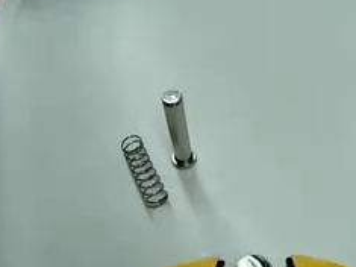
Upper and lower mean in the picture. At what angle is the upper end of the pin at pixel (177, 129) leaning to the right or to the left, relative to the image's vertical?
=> 11 degrees to the left.
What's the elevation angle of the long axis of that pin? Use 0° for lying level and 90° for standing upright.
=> 90 degrees.
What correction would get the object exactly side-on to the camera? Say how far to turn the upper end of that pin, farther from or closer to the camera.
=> Turn it 49 degrees farther from the camera.
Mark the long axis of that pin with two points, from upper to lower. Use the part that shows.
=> (170, 90) and (186, 168)
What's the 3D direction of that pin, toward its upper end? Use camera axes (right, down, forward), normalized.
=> x=-0.13, y=-0.65, z=-0.75
